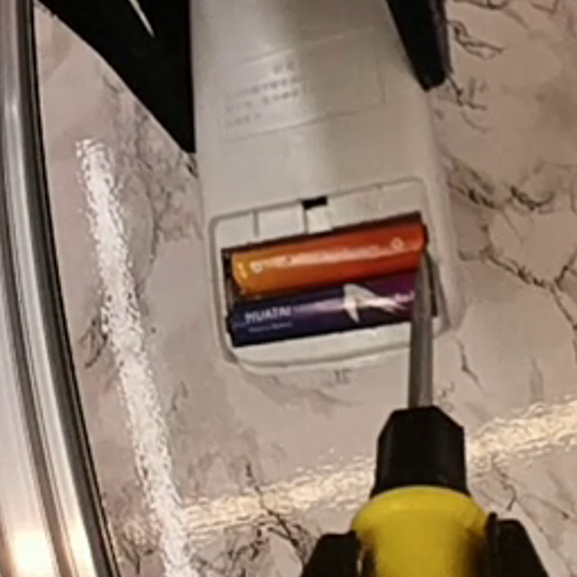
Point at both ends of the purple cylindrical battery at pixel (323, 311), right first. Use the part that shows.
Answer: (418, 295) and (227, 326)
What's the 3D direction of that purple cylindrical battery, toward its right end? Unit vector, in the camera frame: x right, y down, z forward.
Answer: (0.94, -0.16, -0.30)
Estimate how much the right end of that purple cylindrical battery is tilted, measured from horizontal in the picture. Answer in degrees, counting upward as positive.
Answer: 9
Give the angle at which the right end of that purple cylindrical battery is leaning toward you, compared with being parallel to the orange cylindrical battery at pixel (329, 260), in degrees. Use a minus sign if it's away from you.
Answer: -1
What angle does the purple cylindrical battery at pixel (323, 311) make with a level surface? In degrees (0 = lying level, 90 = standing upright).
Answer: 12 degrees
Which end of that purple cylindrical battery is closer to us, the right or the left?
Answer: right
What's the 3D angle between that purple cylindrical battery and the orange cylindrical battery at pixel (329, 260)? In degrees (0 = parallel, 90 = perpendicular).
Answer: 2 degrees
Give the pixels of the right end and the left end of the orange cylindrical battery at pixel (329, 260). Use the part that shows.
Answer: (427, 240) and (231, 280)
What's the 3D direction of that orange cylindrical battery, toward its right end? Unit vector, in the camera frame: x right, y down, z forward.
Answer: (0.93, -0.18, -0.31)
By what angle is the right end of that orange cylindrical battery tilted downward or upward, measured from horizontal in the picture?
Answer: up by 12 degrees
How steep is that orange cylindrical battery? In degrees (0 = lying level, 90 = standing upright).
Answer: 13 degrees
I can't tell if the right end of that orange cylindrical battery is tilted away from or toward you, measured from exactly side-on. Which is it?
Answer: toward
